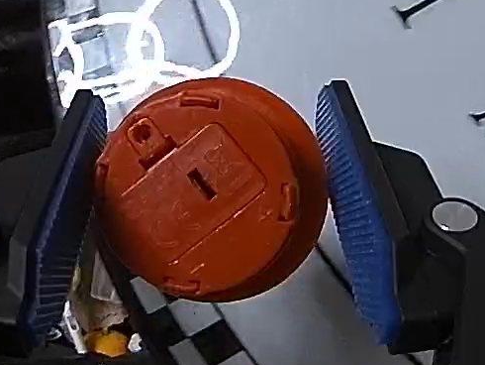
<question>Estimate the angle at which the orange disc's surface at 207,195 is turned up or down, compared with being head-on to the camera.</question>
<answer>2 deg down</answer>
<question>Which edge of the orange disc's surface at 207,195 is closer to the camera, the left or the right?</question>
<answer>The right edge</answer>
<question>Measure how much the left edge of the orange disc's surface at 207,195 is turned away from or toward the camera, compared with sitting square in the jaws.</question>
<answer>9 deg away from the camera</answer>
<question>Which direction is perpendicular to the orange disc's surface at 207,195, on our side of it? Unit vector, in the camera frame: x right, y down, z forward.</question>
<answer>(-0.12, 0.01, -0.99)</answer>
